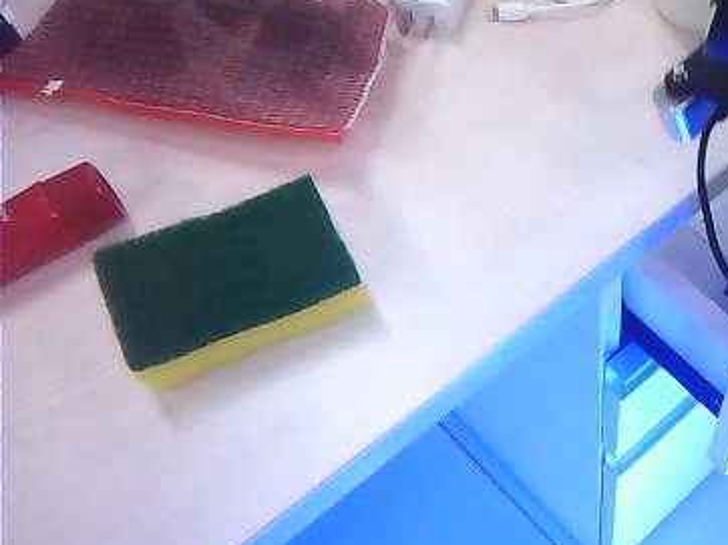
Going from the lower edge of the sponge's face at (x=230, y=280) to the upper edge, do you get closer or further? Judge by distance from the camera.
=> further
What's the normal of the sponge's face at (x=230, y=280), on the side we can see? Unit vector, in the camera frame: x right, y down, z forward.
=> (-0.18, -0.52, -0.84)
